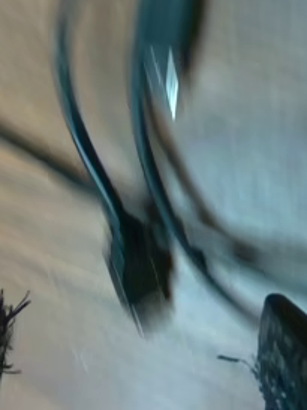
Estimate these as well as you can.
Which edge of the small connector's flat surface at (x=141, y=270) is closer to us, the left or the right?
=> The right edge
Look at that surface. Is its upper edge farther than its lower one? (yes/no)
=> No
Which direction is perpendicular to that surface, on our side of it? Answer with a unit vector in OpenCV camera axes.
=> [-0.43, 0.44, -0.79]
